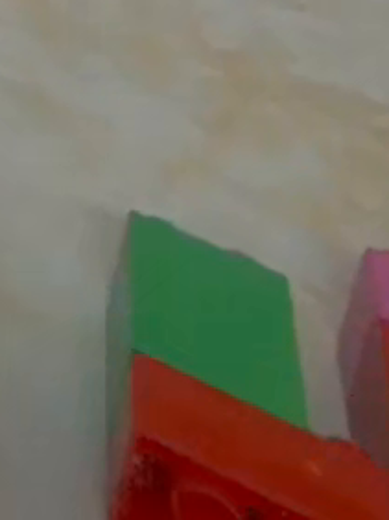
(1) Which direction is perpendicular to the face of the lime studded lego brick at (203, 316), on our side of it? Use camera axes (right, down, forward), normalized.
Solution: x=0.26, y=-0.68, z=-0.68
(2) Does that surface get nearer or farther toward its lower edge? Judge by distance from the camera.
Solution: Nearer.
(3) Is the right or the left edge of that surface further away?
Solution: The right edge.
